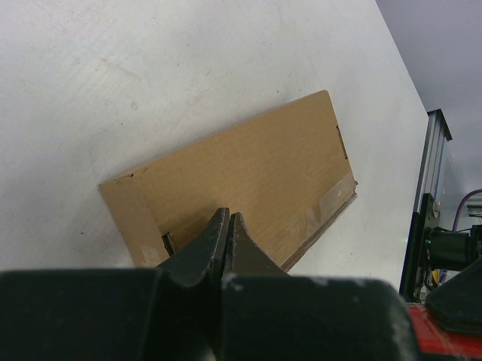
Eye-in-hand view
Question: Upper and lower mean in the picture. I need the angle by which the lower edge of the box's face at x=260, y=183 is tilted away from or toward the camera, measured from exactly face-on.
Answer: 6° toward

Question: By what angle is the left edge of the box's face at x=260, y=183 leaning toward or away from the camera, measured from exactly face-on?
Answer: 46° toward

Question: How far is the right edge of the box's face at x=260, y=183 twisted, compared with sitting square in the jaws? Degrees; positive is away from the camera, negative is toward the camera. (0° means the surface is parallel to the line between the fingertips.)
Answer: 43

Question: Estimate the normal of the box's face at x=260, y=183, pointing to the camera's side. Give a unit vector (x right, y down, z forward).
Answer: [0.68, -0.08, -0.73]

